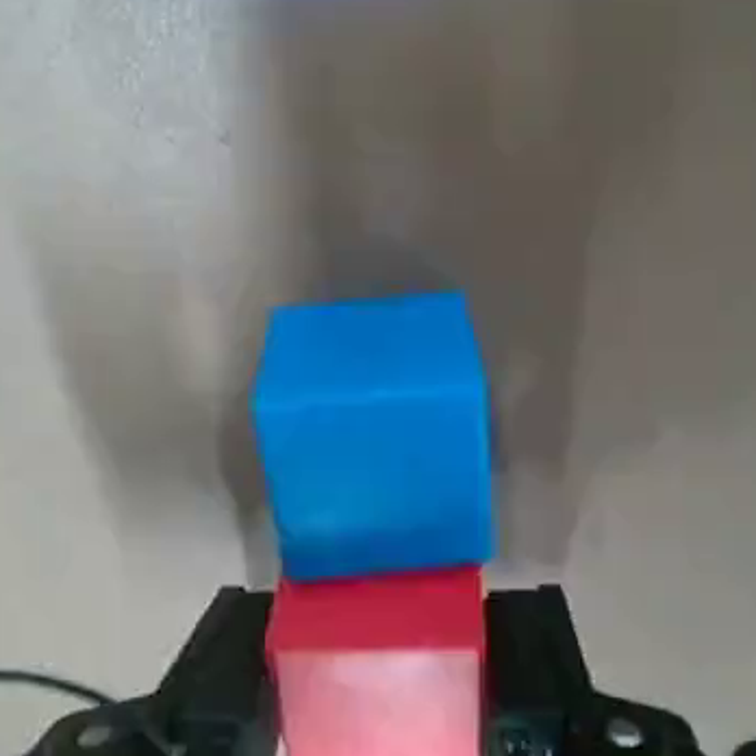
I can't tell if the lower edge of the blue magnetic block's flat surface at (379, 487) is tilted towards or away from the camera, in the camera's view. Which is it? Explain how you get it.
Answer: Normal (right, down, forward): [0.01, 0.42, -0.91]
Result: away
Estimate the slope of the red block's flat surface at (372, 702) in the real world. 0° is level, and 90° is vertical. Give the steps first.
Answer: Normal (right, down, forward): [-0.07, 0.38, -0.92]
Up: [0.00, 0.48, -0.88]
Result: 7°
